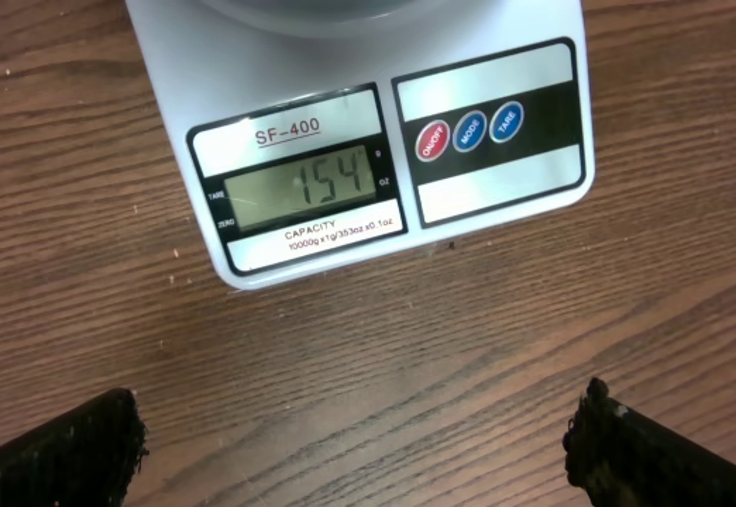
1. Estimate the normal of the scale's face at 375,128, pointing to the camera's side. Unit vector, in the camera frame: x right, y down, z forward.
x=0.13, y=0.27, z=-0.95
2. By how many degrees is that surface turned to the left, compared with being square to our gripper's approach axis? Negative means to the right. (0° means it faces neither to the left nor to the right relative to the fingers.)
-8
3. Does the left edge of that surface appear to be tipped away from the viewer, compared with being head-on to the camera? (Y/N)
N
